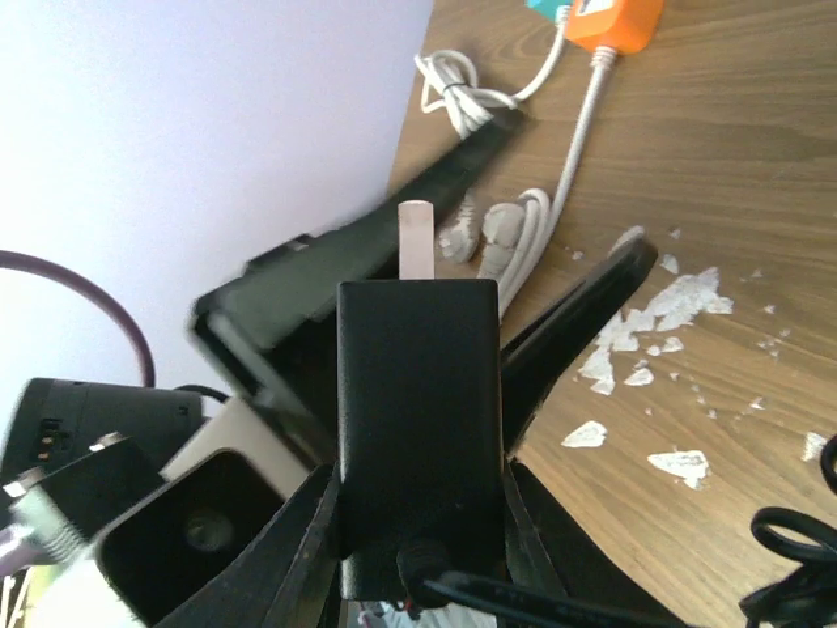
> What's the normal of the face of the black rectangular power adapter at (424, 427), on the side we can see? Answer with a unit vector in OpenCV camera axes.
(-0.01, -0.10, -1.00)
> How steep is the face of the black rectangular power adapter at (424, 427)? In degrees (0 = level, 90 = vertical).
62°.
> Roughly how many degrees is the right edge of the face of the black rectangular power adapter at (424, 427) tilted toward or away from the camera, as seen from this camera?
0°.
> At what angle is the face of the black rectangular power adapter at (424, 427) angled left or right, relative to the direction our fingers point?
0°.
